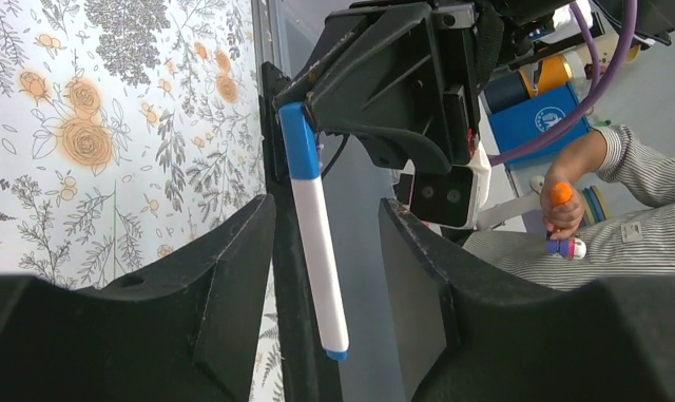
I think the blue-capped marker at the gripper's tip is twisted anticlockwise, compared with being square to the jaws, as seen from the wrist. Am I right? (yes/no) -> yes
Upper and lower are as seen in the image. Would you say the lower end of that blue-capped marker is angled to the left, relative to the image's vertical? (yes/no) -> no
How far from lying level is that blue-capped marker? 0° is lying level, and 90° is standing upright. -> 17 degrees
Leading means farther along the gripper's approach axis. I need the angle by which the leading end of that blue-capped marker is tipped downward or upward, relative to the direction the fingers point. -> 55 degrees up
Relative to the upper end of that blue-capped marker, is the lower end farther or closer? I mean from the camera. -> farther
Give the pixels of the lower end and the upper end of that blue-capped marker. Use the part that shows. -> (337, 361) and (293, 103)
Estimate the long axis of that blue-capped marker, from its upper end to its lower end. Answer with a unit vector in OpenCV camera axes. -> [0.14, 0.92, 0.37]
